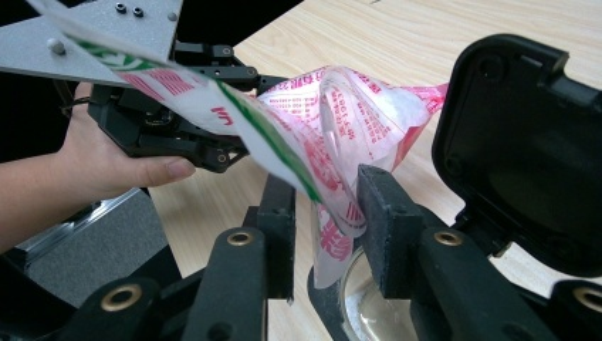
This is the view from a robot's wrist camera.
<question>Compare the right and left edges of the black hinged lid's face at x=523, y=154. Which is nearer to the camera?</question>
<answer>the right edge</answer>
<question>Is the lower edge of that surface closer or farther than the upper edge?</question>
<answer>farther</answer>
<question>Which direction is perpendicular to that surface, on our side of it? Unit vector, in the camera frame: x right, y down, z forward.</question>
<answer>(-0.86, 0.46, -0.24)</answer>
